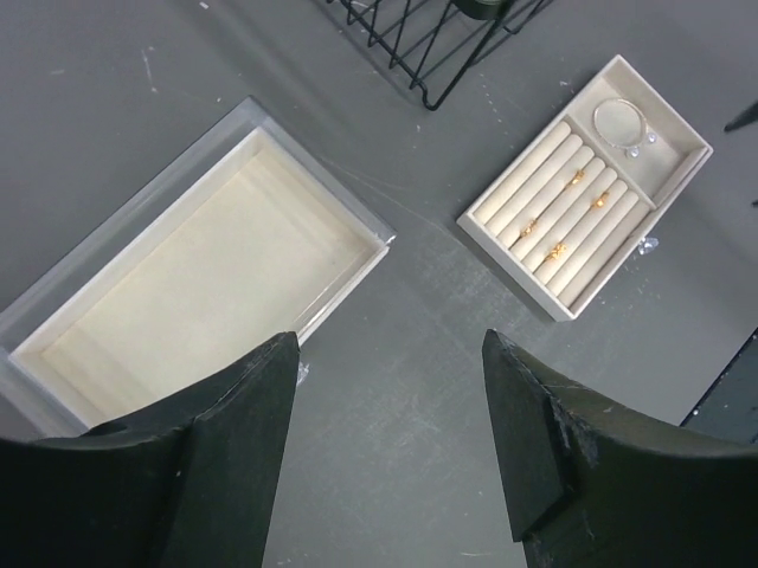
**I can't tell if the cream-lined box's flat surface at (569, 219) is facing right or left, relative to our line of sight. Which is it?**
right

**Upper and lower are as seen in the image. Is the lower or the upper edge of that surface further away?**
the upper edge

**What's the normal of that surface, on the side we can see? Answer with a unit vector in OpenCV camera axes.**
(0.14, -0.14, -0.98)

